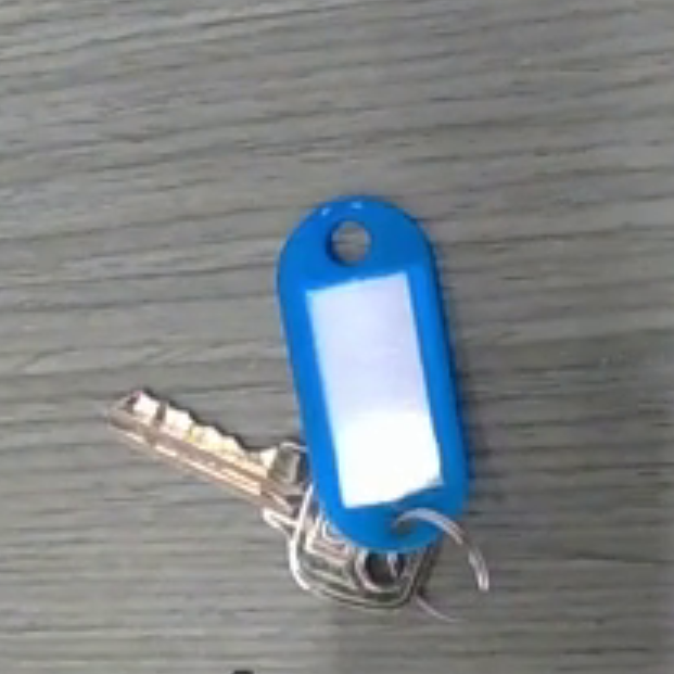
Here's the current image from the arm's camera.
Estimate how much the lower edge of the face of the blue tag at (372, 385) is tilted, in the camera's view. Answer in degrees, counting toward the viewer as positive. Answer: 0
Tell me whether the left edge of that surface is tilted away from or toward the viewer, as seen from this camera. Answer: away from the viewer
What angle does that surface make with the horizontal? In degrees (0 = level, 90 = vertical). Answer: 4°
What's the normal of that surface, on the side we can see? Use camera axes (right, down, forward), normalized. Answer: (-0.25, -0.04, -0.97)
